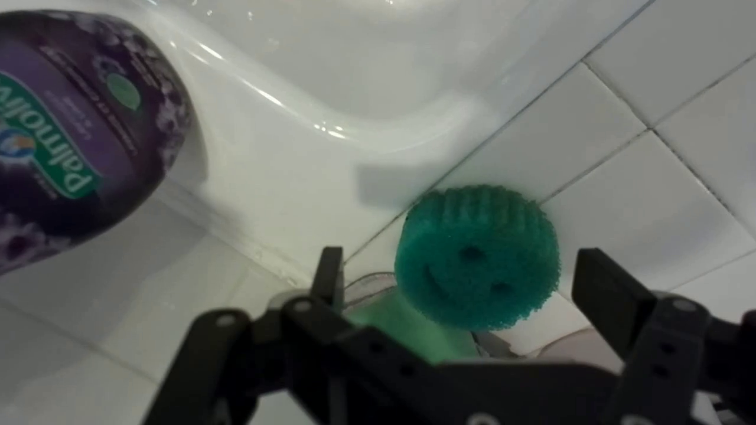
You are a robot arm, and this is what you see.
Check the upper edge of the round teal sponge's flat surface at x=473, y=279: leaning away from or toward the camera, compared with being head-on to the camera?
Toward the camera
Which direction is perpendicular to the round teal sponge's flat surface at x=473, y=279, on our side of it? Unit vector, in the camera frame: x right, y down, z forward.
x=-0.27, y=0.53, z=-0.81
